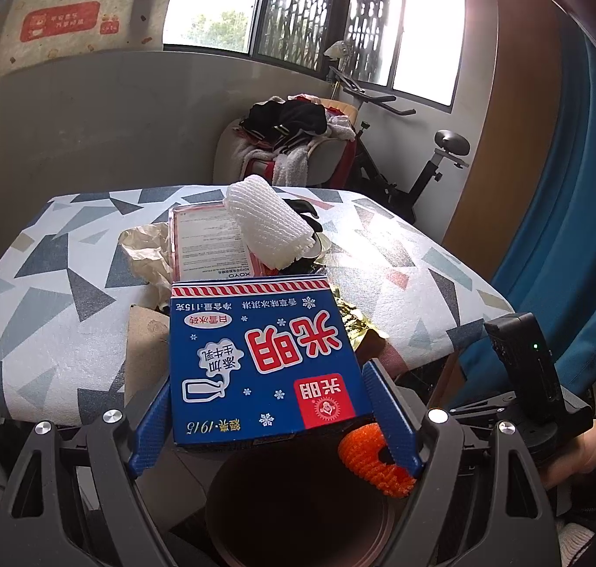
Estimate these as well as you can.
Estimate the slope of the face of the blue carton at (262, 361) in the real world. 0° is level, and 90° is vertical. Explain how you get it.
Normal (right, down, forward): (0.23, -0.65, -0.73)
Up: (0.19, -0.78, -0.60)
Result: 11°
